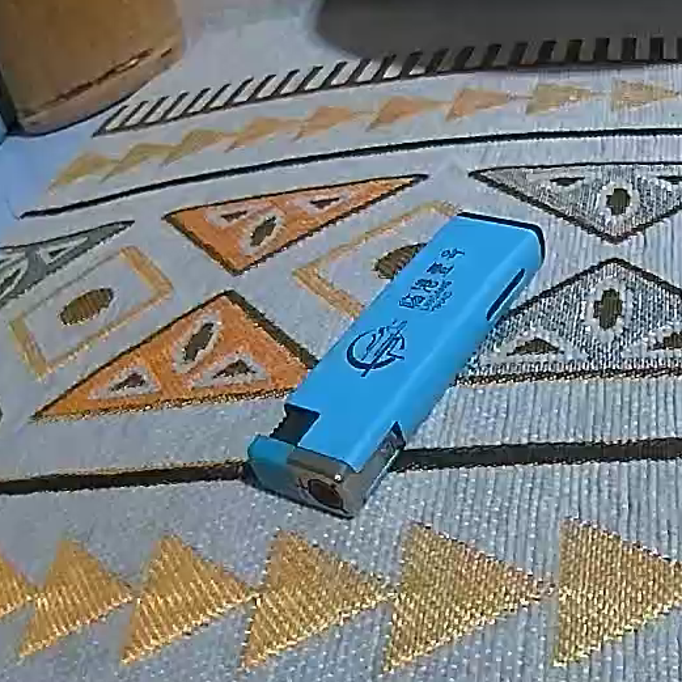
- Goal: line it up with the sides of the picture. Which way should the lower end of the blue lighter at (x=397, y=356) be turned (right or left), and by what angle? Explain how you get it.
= Ends: lower (x=285, y=510); upper (x=518, y=208)
Result: Turn it right by 38°.
